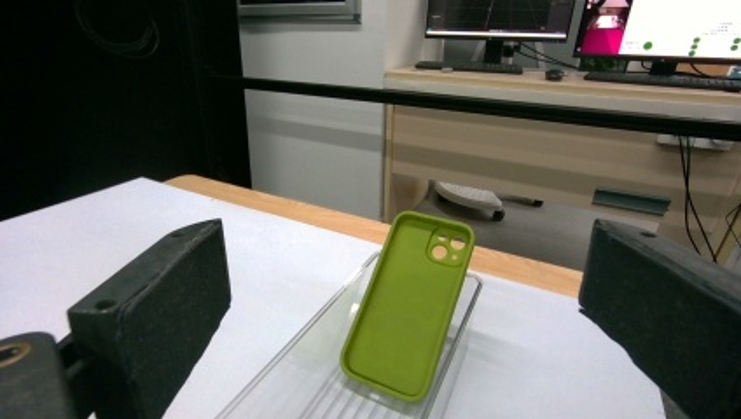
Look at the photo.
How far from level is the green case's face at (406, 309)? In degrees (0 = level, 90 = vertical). 40°
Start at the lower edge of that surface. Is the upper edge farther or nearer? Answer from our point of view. farther
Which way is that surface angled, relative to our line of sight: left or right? left
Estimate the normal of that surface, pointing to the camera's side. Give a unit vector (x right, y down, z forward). x=-0.24, y=-0.47, z=-0.85
